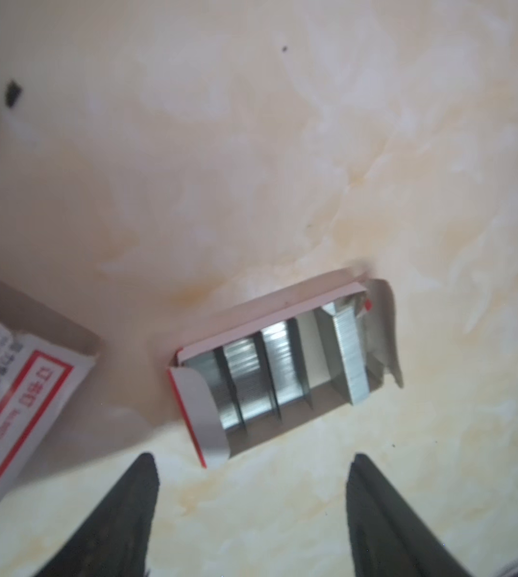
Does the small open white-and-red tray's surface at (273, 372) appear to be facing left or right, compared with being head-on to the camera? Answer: Right.
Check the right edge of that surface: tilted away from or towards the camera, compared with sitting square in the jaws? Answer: Away.
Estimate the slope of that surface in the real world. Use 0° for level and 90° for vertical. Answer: 0°.
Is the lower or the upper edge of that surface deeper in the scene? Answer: Lower.
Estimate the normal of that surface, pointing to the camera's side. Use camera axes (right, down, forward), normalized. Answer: (0.33, 0.28, -0.90)
